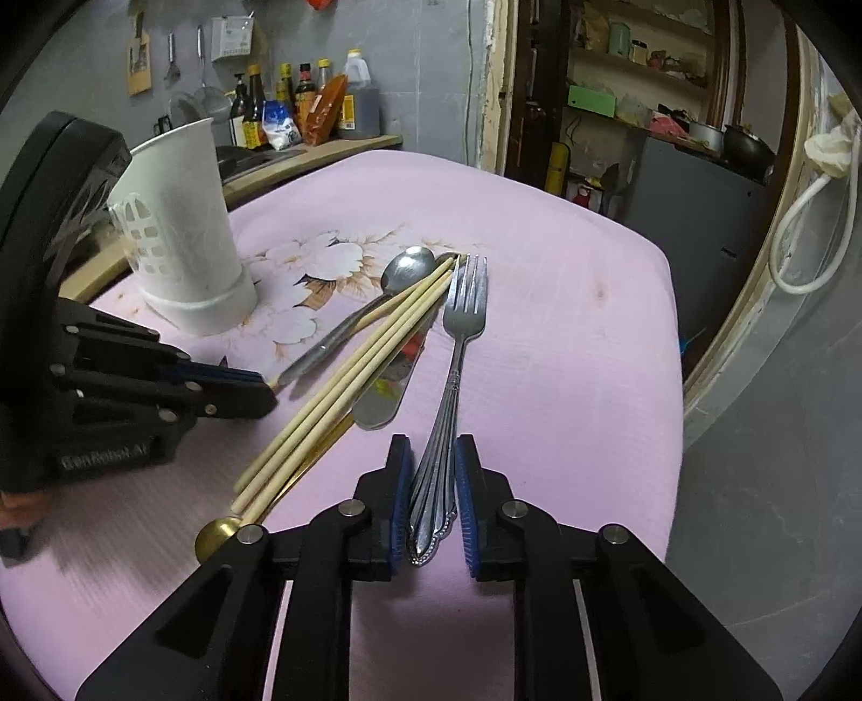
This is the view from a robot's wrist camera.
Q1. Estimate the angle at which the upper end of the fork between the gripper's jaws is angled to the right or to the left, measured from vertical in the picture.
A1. Right by 11°.

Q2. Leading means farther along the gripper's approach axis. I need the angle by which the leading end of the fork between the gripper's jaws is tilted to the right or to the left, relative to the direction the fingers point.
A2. Right by 13°.

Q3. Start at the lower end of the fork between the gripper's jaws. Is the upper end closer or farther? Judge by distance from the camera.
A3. Farther.

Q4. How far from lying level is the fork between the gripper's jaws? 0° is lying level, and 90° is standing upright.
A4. 2°.

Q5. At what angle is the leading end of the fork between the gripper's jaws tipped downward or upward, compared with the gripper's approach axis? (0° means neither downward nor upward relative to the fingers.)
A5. Up by 30°.

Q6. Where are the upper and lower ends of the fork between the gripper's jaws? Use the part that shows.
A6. (475,255) and (417,565)

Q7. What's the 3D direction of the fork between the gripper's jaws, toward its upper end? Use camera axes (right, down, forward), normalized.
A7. x=0.18, y=-0.68, z=0.71

